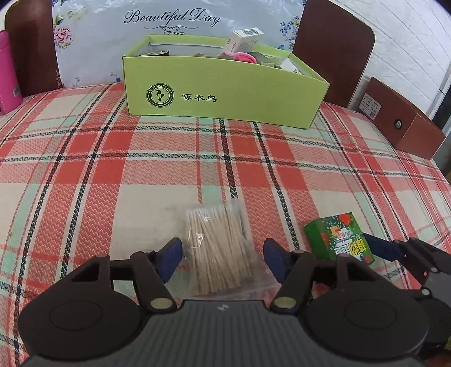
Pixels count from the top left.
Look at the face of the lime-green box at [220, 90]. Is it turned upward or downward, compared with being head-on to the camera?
Down.

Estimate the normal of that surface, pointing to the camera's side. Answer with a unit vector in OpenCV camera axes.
(0.11, 0.79, -0.61)

